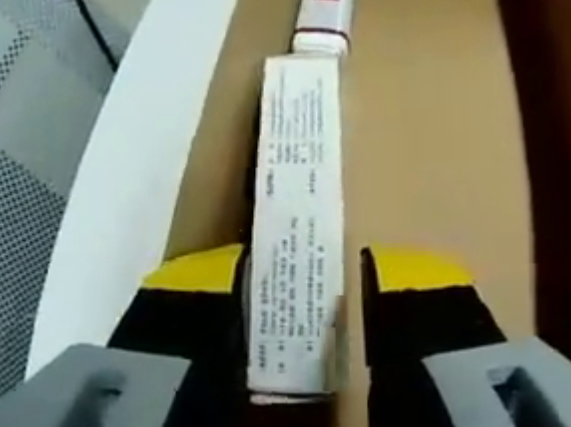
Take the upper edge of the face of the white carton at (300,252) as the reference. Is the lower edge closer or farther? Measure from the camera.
Closer.
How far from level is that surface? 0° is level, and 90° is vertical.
8 degrees.
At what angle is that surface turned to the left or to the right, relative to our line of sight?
0 degrees.
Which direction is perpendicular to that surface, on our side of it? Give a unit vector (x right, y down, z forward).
(-0.04, -0.32, -0.95)
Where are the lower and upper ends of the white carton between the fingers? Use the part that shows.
(291,395) and (303,55)
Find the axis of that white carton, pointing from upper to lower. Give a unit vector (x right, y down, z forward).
(-0.05, 0.95, -0.32)
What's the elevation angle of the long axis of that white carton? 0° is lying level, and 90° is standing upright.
1 degree.
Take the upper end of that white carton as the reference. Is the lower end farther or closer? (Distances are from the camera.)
Closer.
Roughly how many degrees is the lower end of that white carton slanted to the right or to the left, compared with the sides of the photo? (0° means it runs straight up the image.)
2 degrees to the left.
